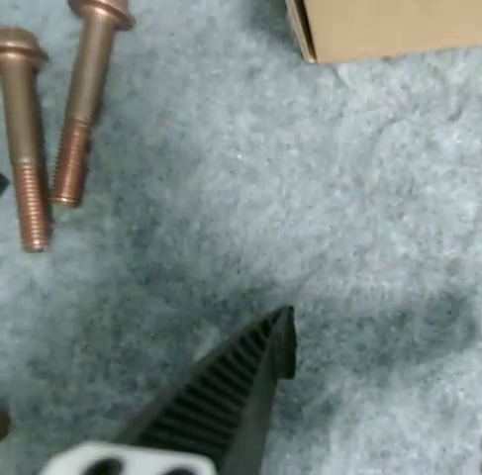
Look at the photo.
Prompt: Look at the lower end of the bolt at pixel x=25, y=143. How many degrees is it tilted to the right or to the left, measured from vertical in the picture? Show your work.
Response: Ends: lower x=36, y=251; upper x=15, y=28
Result: 5° right.

